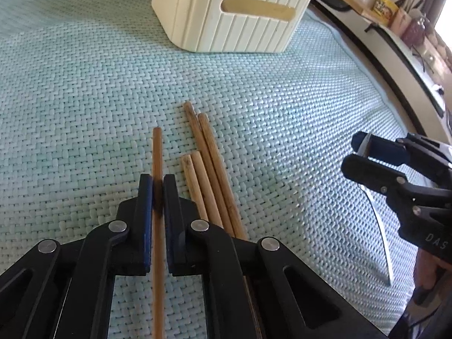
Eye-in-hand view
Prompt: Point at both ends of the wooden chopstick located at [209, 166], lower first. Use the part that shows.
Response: [229, 230] and [186, 101]

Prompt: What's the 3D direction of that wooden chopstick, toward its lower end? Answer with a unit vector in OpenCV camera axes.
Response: x=0.33, y=0.89, z=-0.31

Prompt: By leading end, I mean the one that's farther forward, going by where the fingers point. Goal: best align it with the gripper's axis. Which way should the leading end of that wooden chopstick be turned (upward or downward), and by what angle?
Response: turn it down by 39 degrees

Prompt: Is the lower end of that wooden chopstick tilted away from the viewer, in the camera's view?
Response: no

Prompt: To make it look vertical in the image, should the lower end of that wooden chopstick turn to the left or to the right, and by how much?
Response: turn it left by 18 degrees

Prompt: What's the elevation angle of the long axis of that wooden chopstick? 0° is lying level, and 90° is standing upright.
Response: 2 degrees

